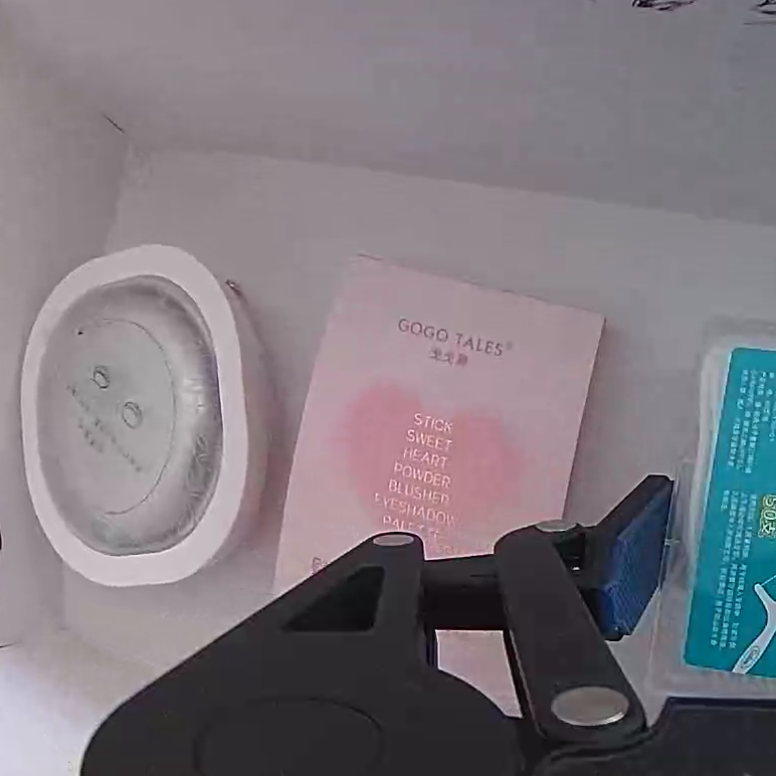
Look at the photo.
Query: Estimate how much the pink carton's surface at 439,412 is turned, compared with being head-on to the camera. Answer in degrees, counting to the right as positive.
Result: -13
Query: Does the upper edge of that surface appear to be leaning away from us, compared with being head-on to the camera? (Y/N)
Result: Y
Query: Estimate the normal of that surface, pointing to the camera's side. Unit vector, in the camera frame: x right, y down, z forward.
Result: (-0.28, -0.17, -0.94)
